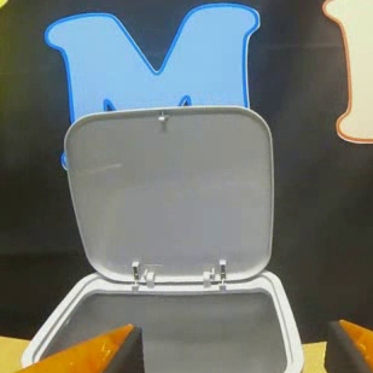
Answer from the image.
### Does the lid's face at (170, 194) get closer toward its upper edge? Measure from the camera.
yes

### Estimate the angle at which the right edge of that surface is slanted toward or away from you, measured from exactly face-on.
toward by 3 deg

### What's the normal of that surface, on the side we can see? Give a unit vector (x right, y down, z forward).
x=-0.01, y=0.28, z=-0.96

